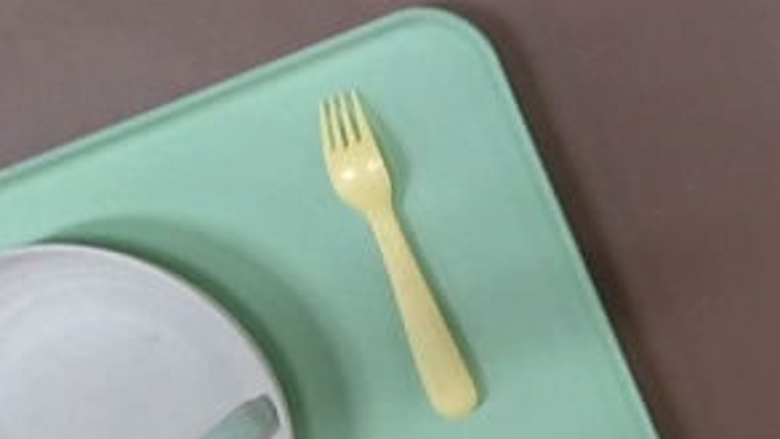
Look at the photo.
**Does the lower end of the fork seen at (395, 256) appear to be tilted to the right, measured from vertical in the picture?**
yep

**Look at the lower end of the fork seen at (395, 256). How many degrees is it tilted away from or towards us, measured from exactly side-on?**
9° away

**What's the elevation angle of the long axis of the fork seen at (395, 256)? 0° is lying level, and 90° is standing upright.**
0°

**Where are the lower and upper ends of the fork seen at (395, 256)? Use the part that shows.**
(462, 414) and (329, 97)

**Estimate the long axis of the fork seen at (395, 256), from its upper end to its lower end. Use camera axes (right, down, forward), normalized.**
x=0.38, y=0.92, z=0.12

